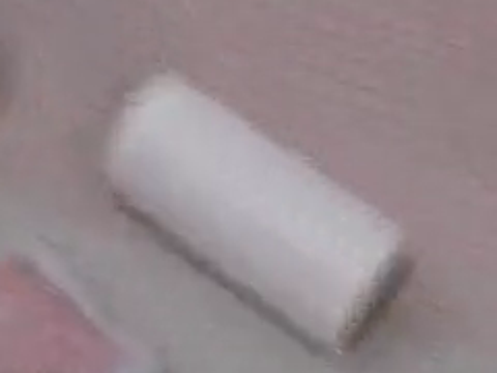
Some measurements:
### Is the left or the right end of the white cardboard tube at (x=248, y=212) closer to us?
The right end

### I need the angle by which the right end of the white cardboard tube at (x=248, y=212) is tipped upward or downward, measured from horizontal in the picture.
Downward by 38 degrees

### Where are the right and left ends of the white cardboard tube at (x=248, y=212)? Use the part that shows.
(x=379, y=311) and (x=119, y=112)

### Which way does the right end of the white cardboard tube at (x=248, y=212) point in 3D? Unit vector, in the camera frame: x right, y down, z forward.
x=0.76, y=0.58, z=-0.28

